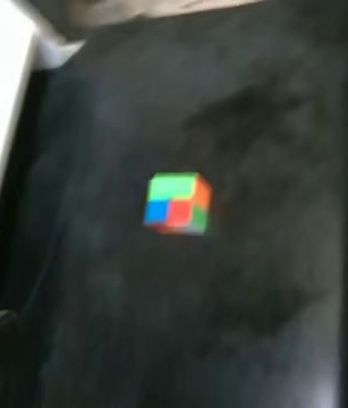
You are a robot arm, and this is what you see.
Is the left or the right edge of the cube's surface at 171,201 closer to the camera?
The right edge
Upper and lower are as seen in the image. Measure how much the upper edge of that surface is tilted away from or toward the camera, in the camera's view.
Away from the camera by 17°
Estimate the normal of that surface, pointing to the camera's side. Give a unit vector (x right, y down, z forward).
[-0.36, -0.27, -0.89]
